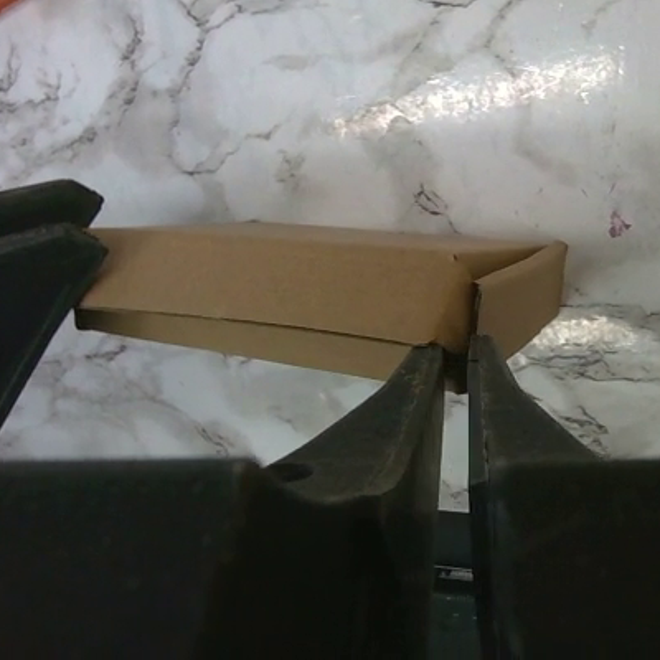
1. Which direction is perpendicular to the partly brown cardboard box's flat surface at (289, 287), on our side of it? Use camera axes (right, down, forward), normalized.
x=-0.46, y=-0.28, z=-0.84
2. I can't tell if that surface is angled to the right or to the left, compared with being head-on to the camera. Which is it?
Left
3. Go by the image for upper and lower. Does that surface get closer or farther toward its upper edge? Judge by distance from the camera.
Farther
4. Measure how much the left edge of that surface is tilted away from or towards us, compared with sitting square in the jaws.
Away by 15°
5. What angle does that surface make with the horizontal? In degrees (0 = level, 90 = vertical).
32°
